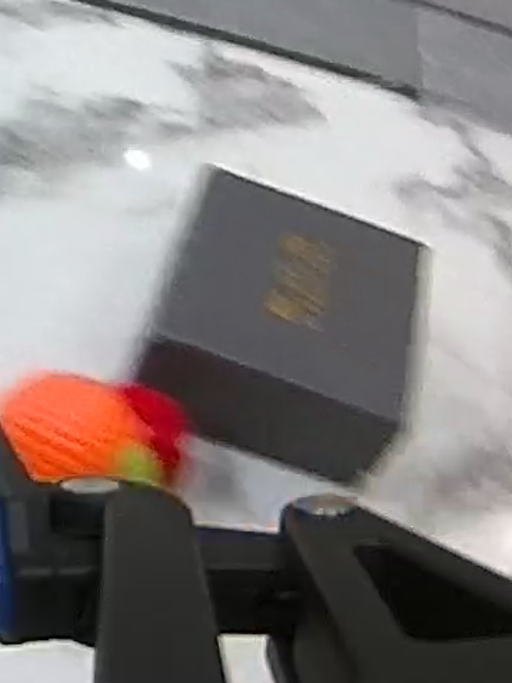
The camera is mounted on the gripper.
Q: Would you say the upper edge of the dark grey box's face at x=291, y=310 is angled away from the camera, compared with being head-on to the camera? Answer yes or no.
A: Yes.
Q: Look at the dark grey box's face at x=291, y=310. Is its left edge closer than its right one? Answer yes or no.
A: Yes.
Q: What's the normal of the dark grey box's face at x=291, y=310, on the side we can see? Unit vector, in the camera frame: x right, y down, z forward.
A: (0.30, -0.61, -0.73)
